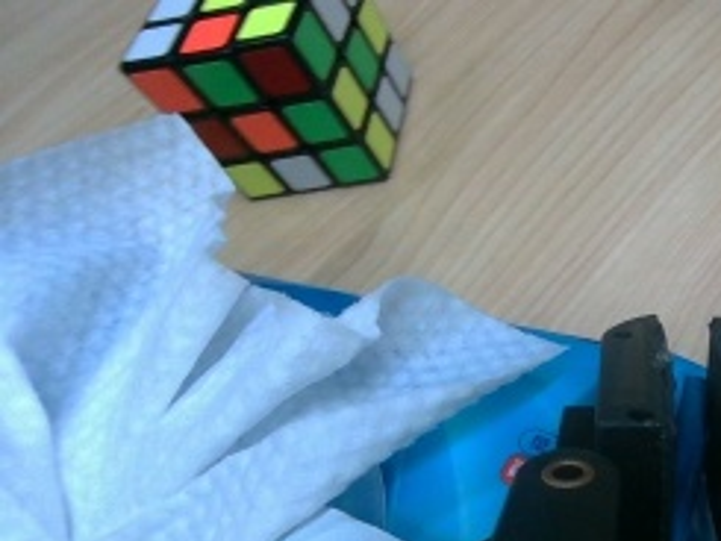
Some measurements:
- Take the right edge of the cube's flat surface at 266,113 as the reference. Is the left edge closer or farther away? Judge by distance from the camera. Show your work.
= Normal (right, down, forward): [-0.17, 0.80, -0.57]
Result: Farther away
